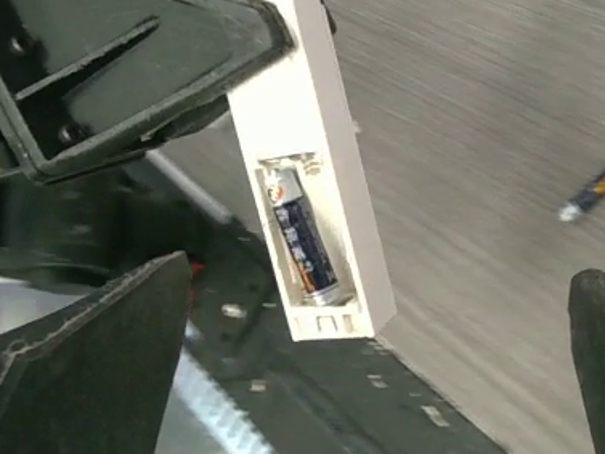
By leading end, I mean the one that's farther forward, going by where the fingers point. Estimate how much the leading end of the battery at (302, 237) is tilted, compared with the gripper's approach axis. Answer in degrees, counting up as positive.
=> 50
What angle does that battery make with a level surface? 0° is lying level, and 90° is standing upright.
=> 28°
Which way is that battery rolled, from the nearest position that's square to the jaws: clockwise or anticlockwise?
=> anticlockwise
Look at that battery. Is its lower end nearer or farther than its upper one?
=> farther
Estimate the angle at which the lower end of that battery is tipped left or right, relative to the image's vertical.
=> right by 20°
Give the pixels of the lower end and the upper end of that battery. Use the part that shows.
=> (328, 307) and (276, 168)
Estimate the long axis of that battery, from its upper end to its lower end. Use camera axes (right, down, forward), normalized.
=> (0.34, 0.93, 0.17)
